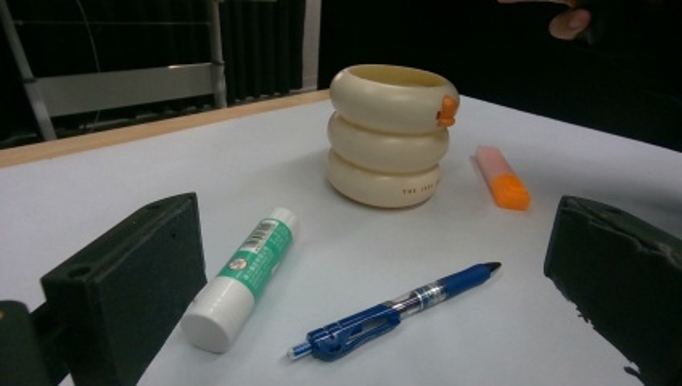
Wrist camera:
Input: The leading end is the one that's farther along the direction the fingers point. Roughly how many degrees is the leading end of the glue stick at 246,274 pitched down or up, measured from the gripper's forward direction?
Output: up by 13 degrees
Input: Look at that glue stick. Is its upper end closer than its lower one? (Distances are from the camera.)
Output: no
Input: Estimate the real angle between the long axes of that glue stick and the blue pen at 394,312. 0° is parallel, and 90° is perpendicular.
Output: 46 degrees
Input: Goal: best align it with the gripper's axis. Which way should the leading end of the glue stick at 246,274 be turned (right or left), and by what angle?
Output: turn it left by 14 degrees
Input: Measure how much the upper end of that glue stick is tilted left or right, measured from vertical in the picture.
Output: right by 33 degrees
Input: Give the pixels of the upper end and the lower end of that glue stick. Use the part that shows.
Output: 288,210 and 198,348
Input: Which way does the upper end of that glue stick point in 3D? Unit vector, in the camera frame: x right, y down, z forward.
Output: [0.23, -0.50, 0.84]
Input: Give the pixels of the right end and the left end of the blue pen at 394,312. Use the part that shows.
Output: 498,263 and 290,360
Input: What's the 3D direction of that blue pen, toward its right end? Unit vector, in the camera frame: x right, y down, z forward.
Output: [0.86, -0.20, 0.47]
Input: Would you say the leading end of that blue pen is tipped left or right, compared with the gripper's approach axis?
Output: right
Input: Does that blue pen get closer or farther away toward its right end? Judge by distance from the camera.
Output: farther away
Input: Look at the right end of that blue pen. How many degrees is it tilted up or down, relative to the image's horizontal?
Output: up by 25 degrees
